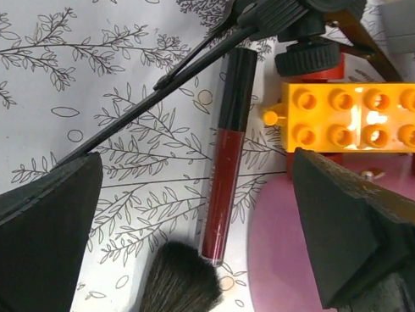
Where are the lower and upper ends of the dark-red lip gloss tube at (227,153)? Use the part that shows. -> (210,265) and (243,48)
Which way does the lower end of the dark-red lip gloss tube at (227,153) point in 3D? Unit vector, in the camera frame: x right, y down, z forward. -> x=-0.15, y=0.97, z=0.18
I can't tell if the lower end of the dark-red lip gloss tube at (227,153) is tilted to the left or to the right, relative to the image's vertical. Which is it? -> Left
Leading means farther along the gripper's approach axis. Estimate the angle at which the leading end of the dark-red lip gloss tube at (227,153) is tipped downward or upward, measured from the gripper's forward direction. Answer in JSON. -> {"direction": "up", "degrees": 44}
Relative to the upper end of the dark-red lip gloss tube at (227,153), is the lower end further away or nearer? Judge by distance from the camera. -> Further away
